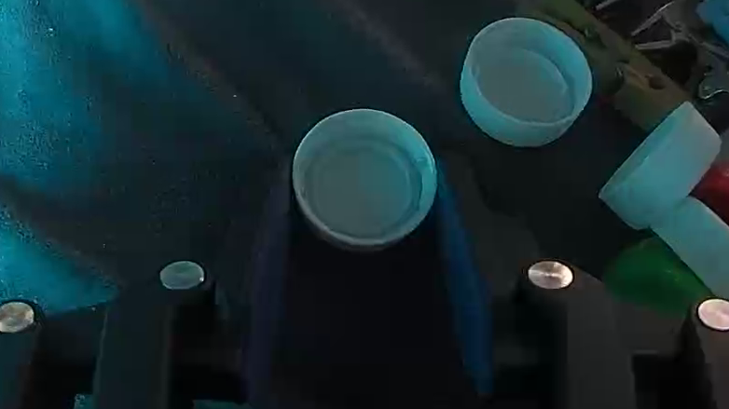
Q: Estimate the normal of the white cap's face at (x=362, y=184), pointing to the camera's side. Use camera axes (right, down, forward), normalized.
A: (0.02, -0.22, -0.97)
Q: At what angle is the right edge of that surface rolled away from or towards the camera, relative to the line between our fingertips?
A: 0 degrees.
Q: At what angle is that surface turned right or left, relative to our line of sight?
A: Right by 1 degree.
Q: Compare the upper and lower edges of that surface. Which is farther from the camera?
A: The upper edge.
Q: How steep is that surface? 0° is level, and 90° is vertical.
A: 10 degrees.
